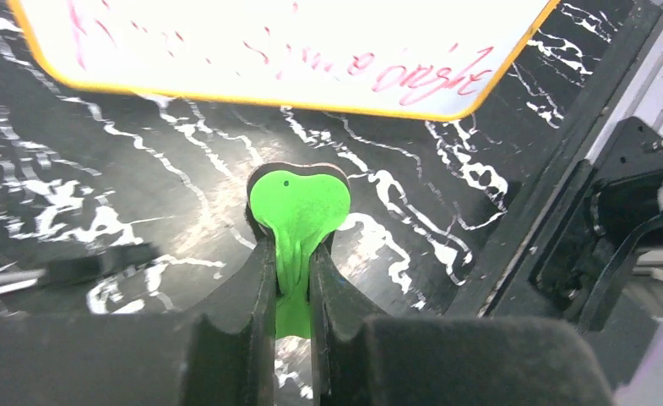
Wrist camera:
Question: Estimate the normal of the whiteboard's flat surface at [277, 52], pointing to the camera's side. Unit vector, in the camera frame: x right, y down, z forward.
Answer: x=0.13, y=0.85, z=-0.51

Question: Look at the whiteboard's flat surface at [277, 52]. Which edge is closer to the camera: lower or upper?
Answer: Upper

